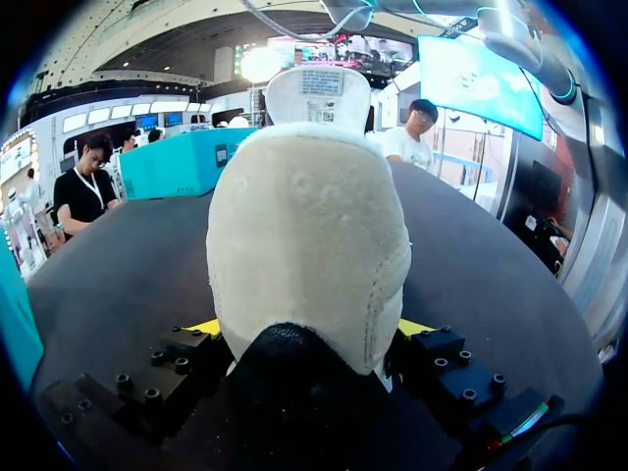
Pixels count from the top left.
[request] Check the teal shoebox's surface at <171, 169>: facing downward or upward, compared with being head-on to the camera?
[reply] Downward.
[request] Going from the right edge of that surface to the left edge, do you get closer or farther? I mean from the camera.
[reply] Farther.
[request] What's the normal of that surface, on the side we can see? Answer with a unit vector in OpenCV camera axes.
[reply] [-0.09, 0.50, -0.86]
